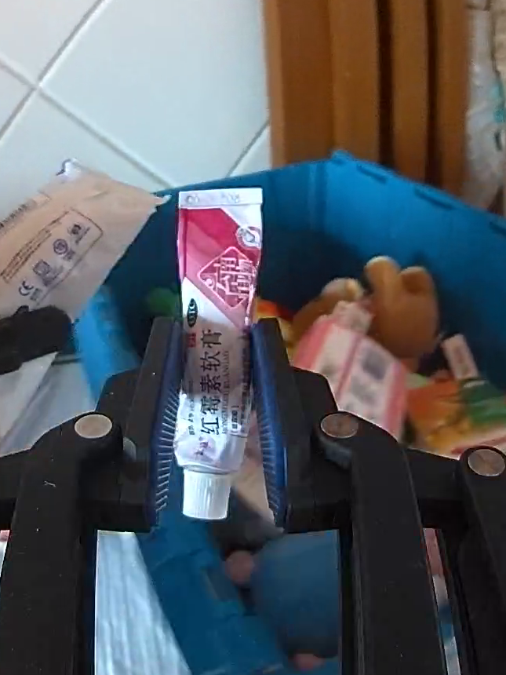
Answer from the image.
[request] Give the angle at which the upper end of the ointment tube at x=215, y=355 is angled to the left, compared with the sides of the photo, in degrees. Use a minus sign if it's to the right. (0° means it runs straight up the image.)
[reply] -2
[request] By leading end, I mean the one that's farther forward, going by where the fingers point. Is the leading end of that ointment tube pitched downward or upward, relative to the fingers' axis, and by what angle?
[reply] Upward by 60 degrees
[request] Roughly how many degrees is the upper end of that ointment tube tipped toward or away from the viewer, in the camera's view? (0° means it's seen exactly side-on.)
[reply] Toward the viewer by 3 degrees
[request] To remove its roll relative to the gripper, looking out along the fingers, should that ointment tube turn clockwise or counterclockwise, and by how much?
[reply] Turn it counterclockwise by 2 degrees
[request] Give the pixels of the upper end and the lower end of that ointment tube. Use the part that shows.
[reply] x=220, y=187 and x=209, y=522
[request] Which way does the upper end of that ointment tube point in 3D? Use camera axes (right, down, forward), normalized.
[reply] [0.02, -1.00, 0.00]
